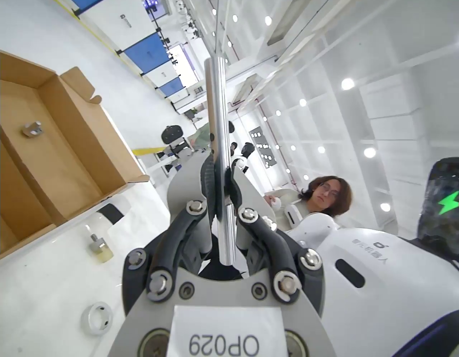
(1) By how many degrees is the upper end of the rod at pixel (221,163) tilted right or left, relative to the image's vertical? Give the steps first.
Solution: Ends: upper (214,55); lower (228,265)
Result: Left by 4°.
